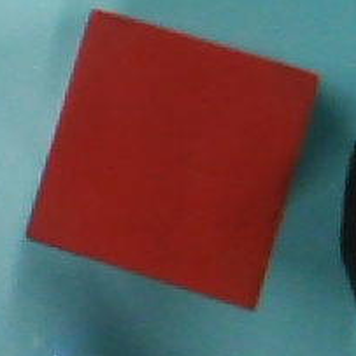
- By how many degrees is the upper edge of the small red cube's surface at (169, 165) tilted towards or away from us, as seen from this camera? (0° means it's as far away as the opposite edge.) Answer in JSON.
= {"direction": "towards", "degrees": 8}
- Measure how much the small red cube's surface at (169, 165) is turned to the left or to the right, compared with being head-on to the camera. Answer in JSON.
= {"direction": "left", "degrees": 1}
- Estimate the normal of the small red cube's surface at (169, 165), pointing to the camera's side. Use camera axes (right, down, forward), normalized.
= [-0.01, 0.16, -0.99]
